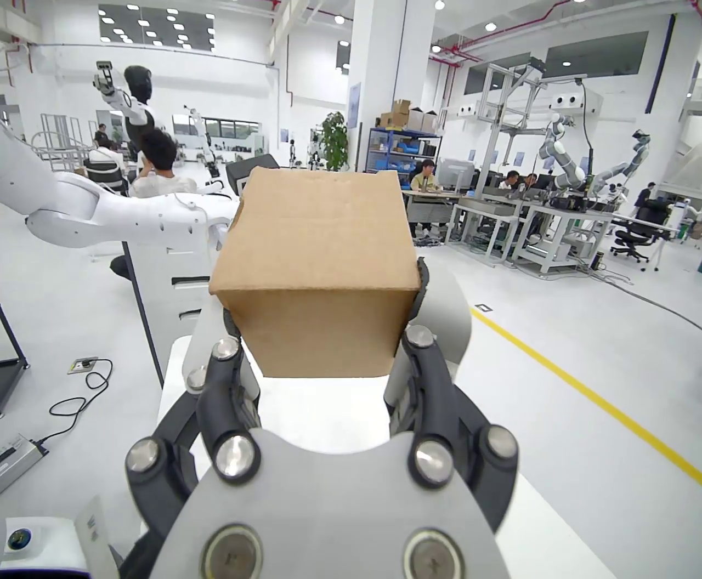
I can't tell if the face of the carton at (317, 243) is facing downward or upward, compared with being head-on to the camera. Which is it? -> up
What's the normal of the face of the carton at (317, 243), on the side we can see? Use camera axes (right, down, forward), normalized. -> x=0.05, y=-0.56, z=-0.83
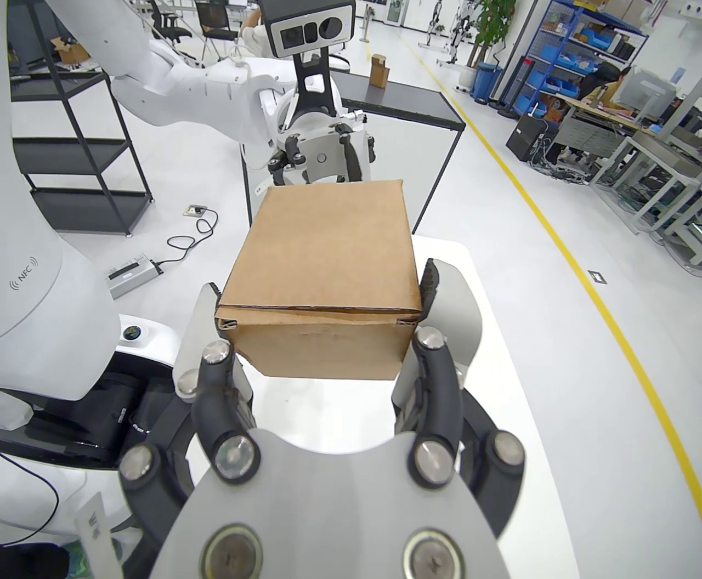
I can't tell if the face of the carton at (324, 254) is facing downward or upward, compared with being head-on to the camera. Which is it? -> up
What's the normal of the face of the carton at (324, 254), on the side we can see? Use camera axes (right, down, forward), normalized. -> x=-0.04, y=-0.61, z=-0.79
